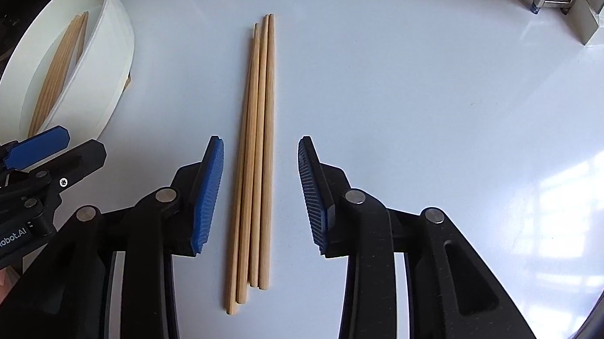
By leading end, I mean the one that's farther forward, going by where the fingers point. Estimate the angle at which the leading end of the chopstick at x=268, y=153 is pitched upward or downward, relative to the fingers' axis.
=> upward by 47°
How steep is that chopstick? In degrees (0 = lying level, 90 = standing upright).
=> 0°
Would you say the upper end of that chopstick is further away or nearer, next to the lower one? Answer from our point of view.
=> further away
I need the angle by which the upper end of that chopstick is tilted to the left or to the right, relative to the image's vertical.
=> to the right by 2°
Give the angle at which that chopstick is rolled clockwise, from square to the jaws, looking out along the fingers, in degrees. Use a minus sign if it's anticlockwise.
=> 3
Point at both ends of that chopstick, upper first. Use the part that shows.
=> x=271, y=14 and x=262, y=289
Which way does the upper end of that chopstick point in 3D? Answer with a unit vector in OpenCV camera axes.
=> x=-0.01, y=-0.98, z=0.17
